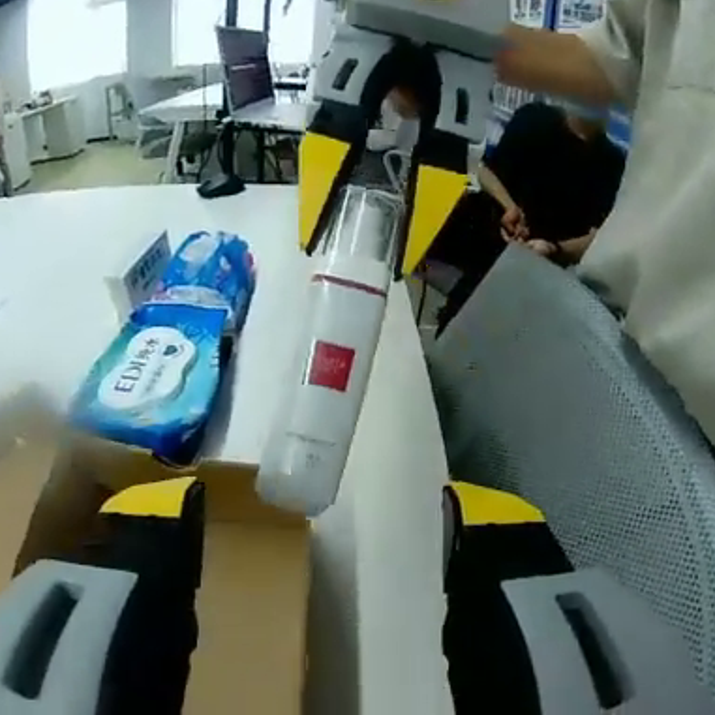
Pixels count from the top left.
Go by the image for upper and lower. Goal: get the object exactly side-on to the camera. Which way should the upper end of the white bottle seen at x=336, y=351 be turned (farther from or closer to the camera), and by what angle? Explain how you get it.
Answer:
Ends: upper x=370, y=189; lower x=299, y=513
Axis, lower to upper (right, down, forward): [0.20, -0.98, 0.08]
Result: Turn it closer to the camera by 6 deg
